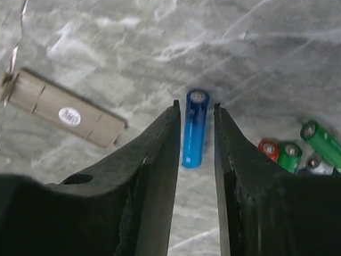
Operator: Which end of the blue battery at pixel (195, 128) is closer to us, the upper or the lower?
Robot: Upper
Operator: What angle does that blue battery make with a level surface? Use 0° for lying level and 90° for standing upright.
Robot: 9 degrees
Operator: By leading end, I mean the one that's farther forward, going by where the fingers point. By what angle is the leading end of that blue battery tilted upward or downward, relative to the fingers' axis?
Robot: Up by 65 degrees
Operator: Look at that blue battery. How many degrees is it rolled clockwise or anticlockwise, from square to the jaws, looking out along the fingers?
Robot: Clockwise by 6 degrees
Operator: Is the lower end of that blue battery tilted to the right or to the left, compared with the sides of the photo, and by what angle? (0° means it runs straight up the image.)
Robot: Left by 5 degrees
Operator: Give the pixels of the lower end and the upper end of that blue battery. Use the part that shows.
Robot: (191, 168) and (198, 89)
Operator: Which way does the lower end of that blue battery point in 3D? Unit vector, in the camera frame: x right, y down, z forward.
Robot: x=-0.04, y=0.82, z=0.57
